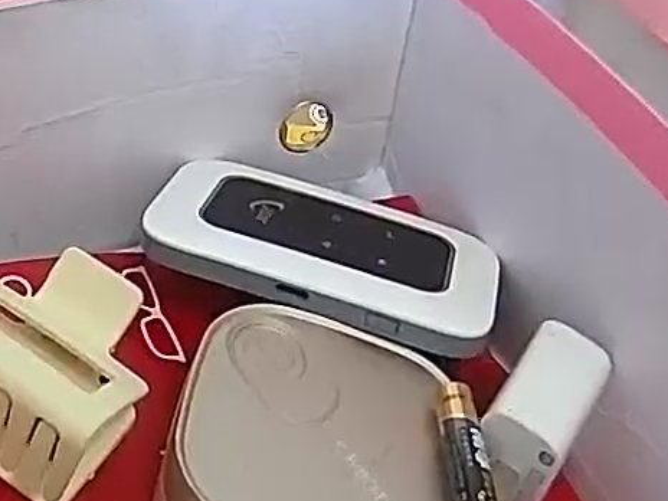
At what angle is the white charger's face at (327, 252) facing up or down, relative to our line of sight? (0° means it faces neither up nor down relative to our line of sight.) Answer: up by 57°
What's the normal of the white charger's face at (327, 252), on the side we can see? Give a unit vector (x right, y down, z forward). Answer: [0.20, -0.83, -0.53]
